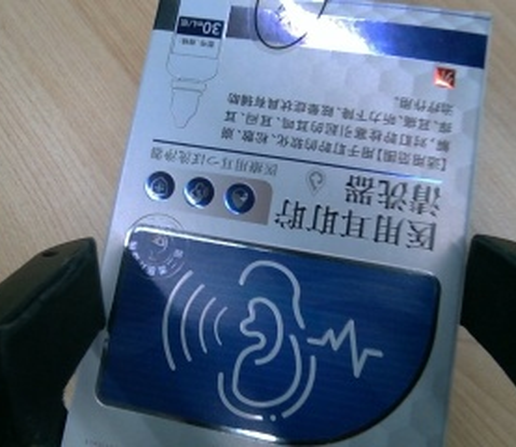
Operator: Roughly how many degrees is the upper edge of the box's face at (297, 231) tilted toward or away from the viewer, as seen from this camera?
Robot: away by 6°
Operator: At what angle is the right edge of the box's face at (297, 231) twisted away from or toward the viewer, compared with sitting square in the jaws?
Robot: toward by 5°
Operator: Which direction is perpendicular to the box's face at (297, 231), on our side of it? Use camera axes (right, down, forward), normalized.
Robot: x=-0.05, y=-0.12, z=-0.99
